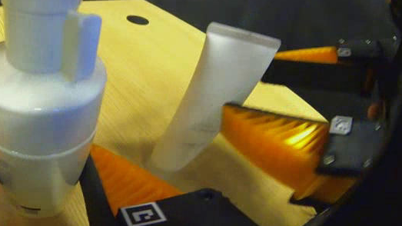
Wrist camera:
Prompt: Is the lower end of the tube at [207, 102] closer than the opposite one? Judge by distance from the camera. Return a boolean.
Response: false

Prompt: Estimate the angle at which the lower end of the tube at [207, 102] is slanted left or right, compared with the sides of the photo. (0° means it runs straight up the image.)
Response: 31° left

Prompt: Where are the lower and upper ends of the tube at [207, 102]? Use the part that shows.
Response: [155, 172] and [243, 24]

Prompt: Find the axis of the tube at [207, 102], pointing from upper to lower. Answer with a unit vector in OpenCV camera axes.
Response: [-0.40, 0.71, 0.58]

